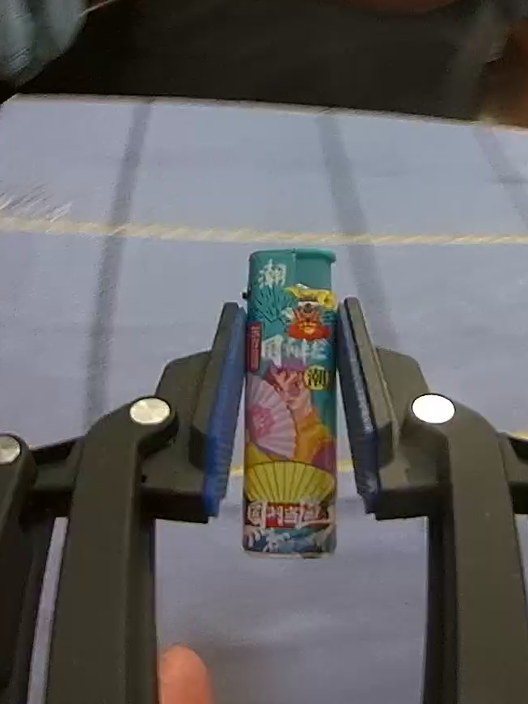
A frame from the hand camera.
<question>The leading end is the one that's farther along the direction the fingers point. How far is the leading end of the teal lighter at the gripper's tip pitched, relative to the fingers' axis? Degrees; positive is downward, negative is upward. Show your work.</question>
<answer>Ends: upper <294, 249>; lower <289, 557>
Axis, lower to upper (right, down, forward): x=0.03, y=-0.99, z=0.16
Fingers: x=0.05, y=-0.56, z=0.83
Result: -47</answer>
